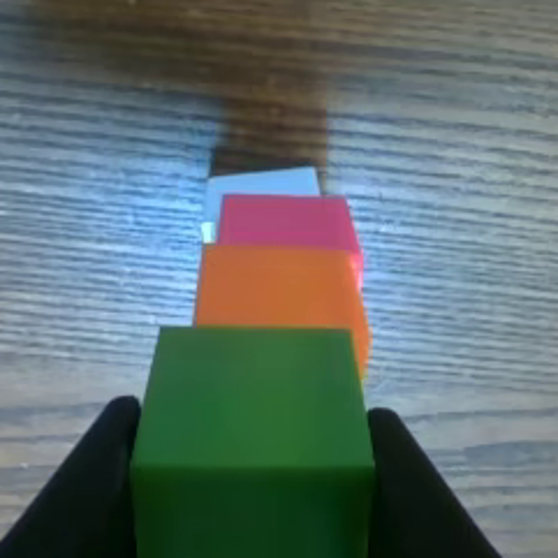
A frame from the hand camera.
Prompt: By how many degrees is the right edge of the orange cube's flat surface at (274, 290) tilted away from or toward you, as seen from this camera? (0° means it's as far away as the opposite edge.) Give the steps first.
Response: Normal (right, down, forward): (0.04, -0.78, -0.62)
Result: 3° away from me.

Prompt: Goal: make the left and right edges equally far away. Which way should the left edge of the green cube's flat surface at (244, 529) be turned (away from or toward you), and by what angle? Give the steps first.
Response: Normal (right, down, forward): (0.05, 0.40, -0.92)
Result: 0°.

